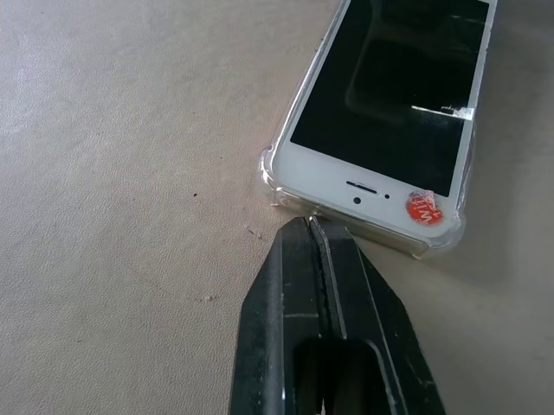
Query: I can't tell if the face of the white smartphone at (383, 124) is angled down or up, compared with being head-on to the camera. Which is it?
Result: up
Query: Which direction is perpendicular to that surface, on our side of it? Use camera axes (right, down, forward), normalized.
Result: (0.01, -0.37, -0.93)
